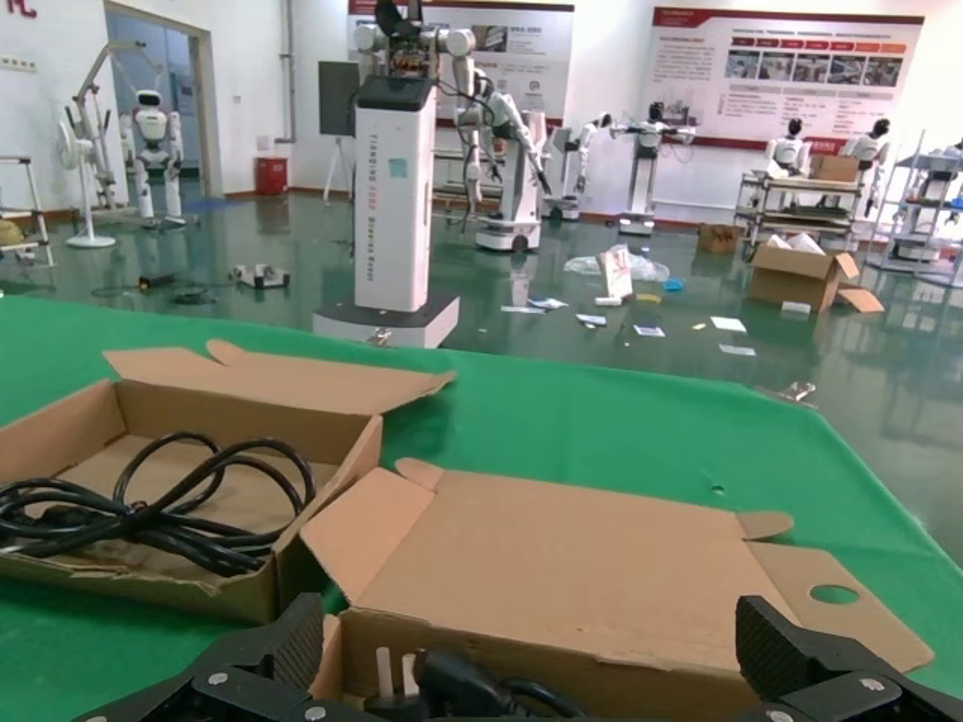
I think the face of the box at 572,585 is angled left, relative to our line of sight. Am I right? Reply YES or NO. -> NO
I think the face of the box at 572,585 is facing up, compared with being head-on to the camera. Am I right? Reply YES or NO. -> YES
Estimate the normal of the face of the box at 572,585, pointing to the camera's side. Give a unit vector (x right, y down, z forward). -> [0.12, -0.98, -0.14]
